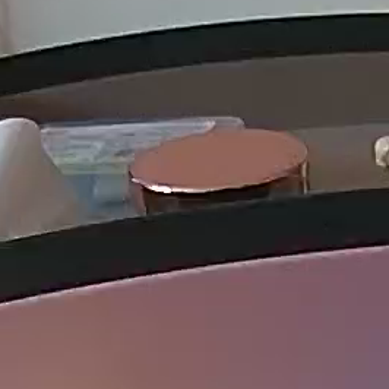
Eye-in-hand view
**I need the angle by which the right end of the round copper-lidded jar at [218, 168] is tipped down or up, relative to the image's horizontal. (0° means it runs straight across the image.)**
Up by 9°.

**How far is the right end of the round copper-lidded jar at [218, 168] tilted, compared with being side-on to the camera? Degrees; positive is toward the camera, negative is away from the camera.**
-6

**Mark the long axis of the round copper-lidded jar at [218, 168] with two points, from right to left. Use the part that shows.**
[306, 156] and [130, 184]

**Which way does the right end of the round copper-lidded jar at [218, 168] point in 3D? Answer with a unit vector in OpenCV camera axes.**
(0.98, -0.16, 0.08)

